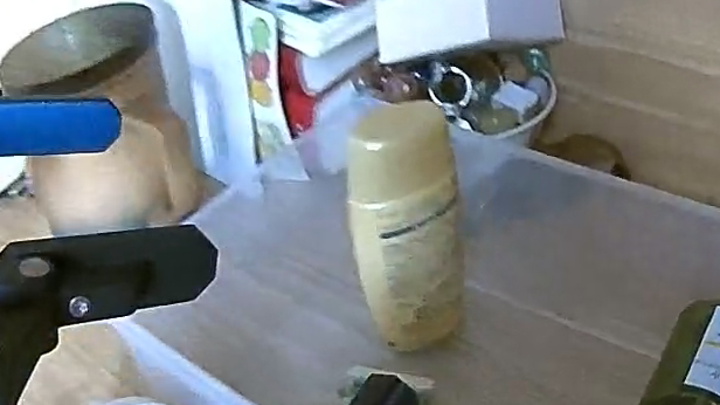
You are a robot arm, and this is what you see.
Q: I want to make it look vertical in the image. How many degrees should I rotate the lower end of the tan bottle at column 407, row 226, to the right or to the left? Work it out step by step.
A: Ends: lower column 426, row 351; upper column 392, row 101
Result: turn it 8 deg left
